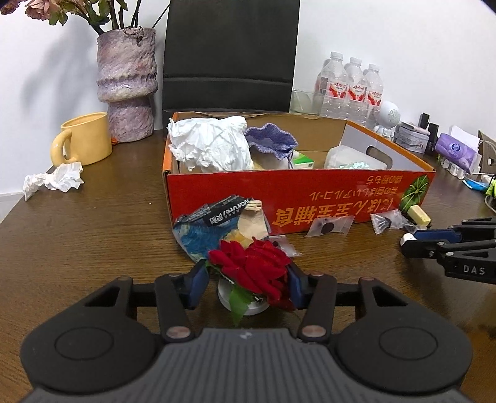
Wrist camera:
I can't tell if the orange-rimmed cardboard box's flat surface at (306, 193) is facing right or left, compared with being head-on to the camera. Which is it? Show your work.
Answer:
Normal (right, down, forward): [0.25, 0.58, -0.77]
Result: right
